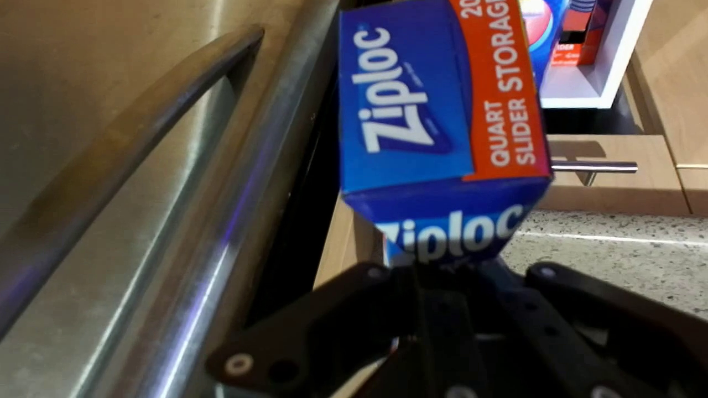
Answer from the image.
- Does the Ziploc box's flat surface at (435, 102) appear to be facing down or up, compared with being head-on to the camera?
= Up
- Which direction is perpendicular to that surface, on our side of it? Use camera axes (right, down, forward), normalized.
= x=-0.08, y=-0.32, z=-0.94
